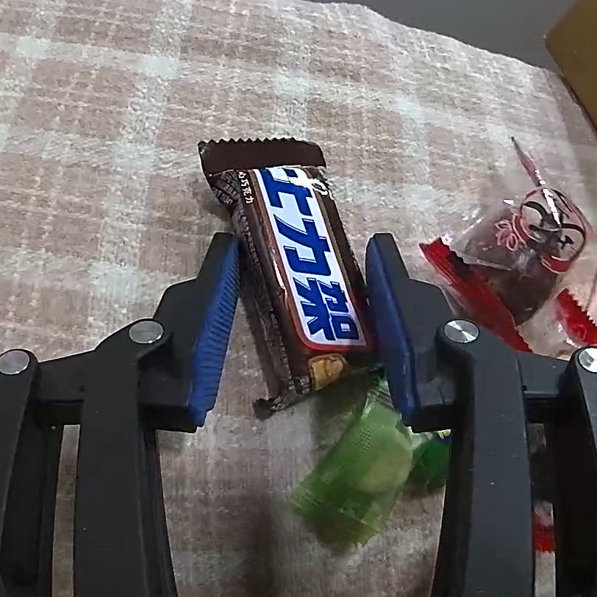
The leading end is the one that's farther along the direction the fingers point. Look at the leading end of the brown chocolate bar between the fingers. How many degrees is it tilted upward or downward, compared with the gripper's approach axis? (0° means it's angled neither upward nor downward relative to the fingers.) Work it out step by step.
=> Ends: upper <262, 126>; lower <328, 399>
Axis, lower to upper (right, down, forward): [-0.23, -0.96, 0.15]
Fingers: [0.00, -0.60, 0.80]
Result: Upward by 45°.
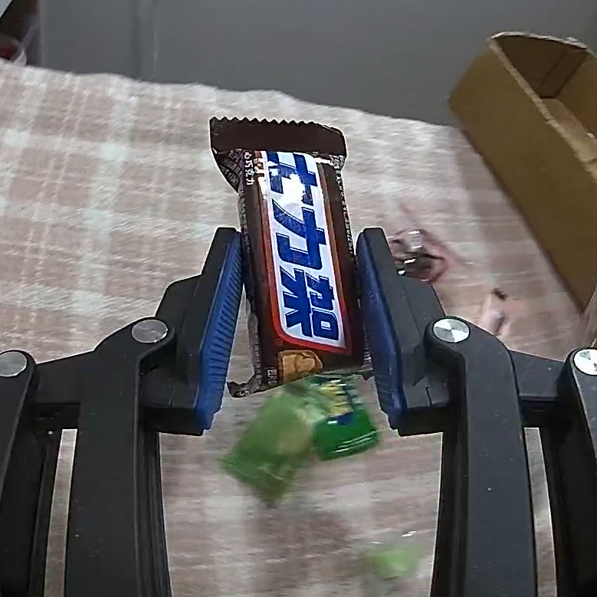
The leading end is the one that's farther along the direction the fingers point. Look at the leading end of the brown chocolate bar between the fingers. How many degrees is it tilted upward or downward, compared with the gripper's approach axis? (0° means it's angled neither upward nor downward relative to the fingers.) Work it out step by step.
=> Ends: upper <291, 112>; lower <304, 391>
Axis, lower to upper (right, down, forward): [-0.04, -0.96, 0.26]
Fingers: [-0.01, -0.60, 0.80]
Result: Upward by 38°.
